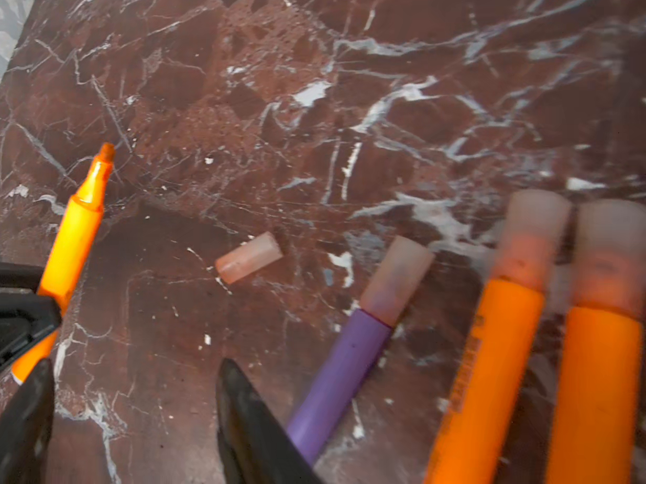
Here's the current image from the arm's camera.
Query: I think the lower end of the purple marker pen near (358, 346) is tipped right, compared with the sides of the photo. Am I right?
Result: No
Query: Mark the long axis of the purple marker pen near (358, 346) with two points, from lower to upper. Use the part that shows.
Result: (296, 452) and (417, 243)
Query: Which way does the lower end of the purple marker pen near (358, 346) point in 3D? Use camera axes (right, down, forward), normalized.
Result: (-0.50, 0.86, -0.10)
